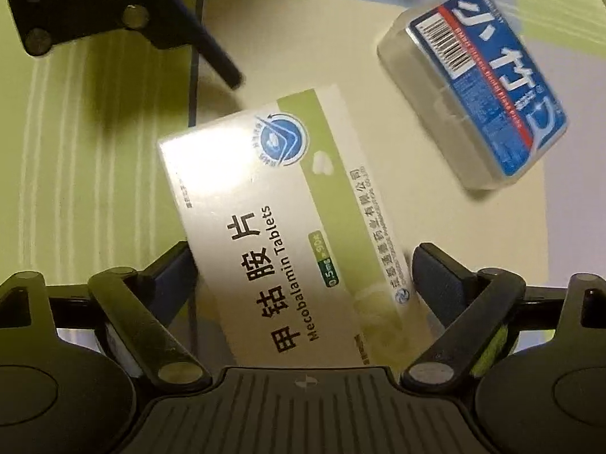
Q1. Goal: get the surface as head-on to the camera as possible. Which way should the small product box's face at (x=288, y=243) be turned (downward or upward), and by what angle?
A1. Turn it down by 1 degree

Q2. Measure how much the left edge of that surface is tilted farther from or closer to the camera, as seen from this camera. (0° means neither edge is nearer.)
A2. Closer by 8 degrees

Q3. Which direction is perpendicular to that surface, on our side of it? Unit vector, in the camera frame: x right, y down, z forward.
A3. (0.17, -0.05, -0.98)

